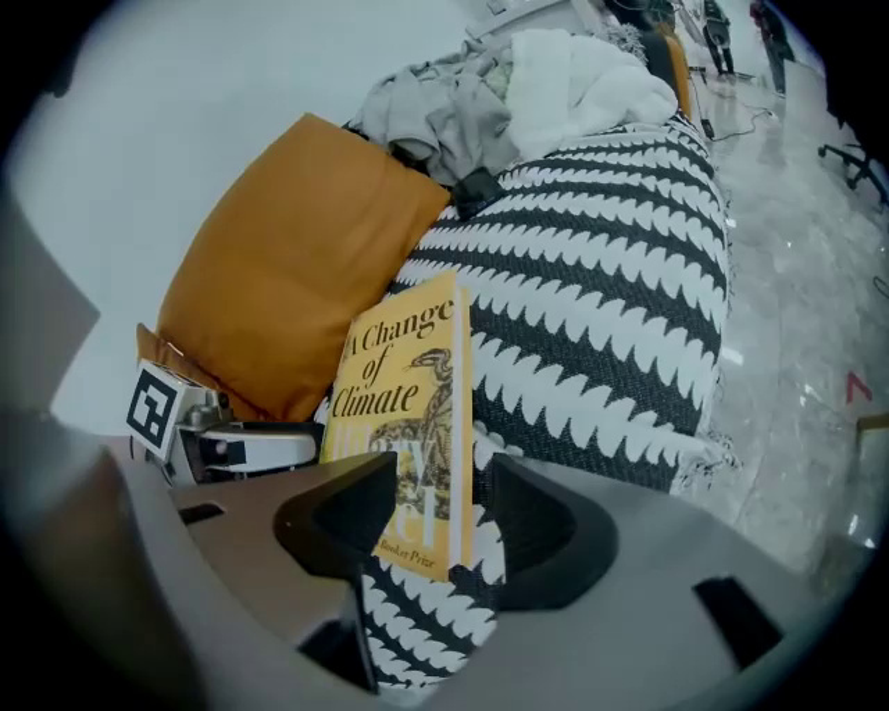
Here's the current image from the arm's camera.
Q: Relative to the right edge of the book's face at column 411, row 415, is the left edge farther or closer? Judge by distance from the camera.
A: farther
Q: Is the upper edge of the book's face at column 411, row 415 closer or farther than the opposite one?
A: farther
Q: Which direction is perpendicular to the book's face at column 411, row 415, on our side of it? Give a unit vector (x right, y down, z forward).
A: (-0.53, -0.40, -0.75)
